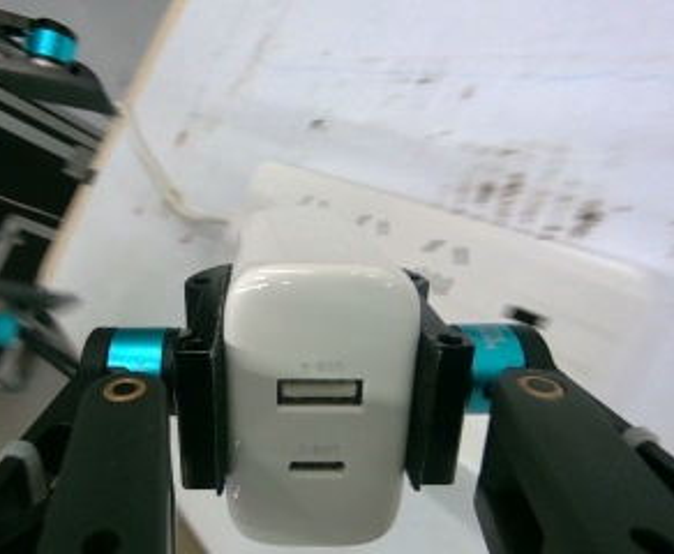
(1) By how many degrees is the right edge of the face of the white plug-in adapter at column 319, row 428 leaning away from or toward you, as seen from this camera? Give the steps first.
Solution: Normal (right, down, forward): [0.14, 0.27, -0.95]
Result: 6 degrees away from me
